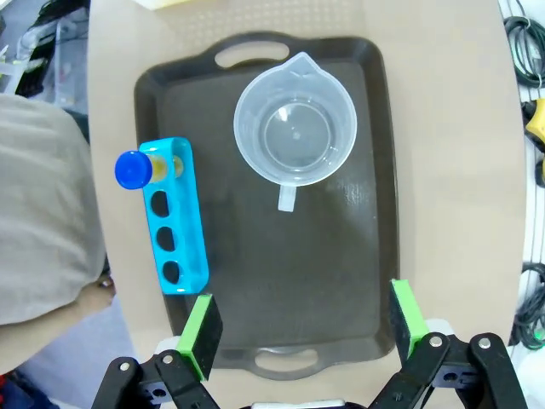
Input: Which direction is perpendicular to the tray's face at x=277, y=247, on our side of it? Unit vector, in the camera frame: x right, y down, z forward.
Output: [-0.10, 0.15, -0.98]
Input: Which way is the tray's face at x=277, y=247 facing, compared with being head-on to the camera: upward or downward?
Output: Down.
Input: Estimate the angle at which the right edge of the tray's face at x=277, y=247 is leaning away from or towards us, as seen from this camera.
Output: Towards by 5 deg.
